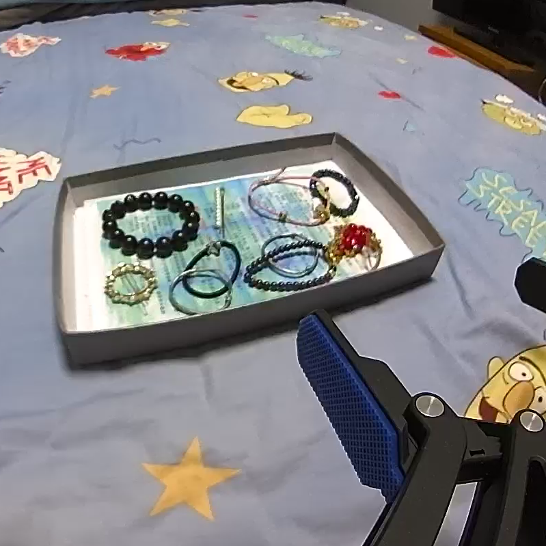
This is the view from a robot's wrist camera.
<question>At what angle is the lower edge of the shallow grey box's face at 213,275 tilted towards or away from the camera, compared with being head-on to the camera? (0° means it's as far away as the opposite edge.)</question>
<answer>43° towards</answer>
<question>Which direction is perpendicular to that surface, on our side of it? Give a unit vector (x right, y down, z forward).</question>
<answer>x=0.11, y=-0.68, z=-0.72</answer>
